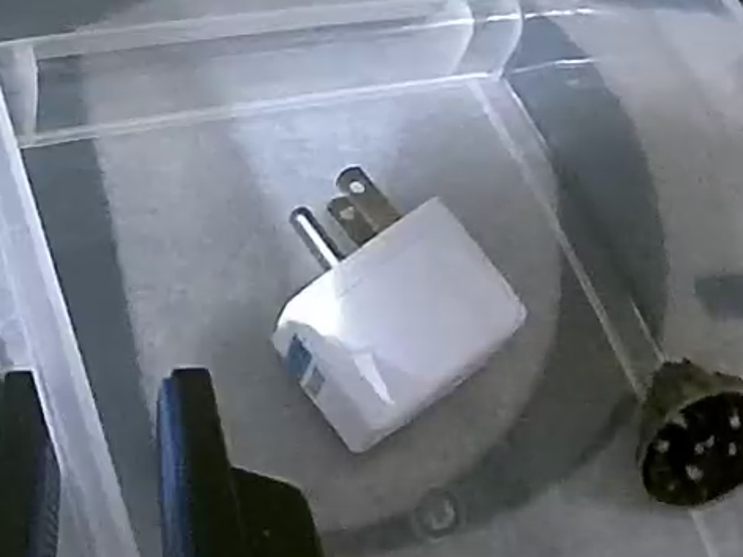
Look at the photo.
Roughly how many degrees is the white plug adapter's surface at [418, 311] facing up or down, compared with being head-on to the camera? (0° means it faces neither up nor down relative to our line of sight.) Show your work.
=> Normal (right, down, forward): x=0.28, y=-0.23, z=-0.93
Result: 12° up.
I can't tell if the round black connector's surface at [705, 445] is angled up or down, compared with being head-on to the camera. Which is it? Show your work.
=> Normal (right, down, forward): x=-0.04, y=0.44, z=-0.90
Result: Down.
